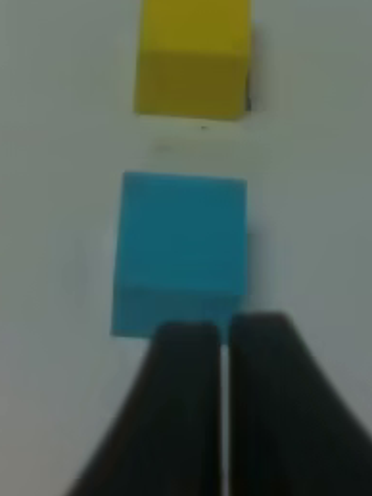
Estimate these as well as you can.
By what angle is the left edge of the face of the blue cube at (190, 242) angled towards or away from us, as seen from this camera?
towards by 7°
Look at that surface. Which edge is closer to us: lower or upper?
lower
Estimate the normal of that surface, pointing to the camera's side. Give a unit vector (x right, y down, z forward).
[0.10, -0.46, -0.88]
